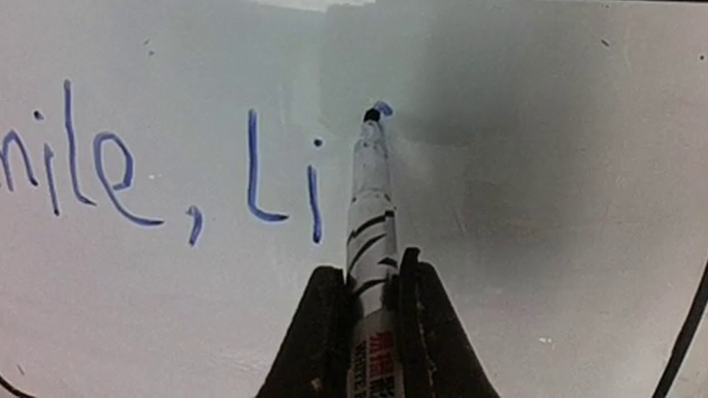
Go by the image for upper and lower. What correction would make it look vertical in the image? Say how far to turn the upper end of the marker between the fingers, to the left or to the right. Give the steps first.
Ends: upper (371, 104); lower (374, 397)
Result: turn it 1° right
